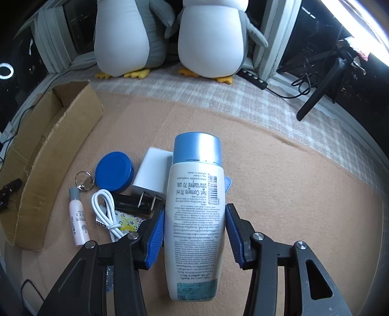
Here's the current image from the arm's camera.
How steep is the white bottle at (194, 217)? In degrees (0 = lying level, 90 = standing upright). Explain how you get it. Ends: upper (197, 132); lower (191, 301)
Axis, lower to upper (right, down, forward): (0.04, -0.93, 0.36)
Up: (0.03, -0.47, -0.88)
Result: 7°
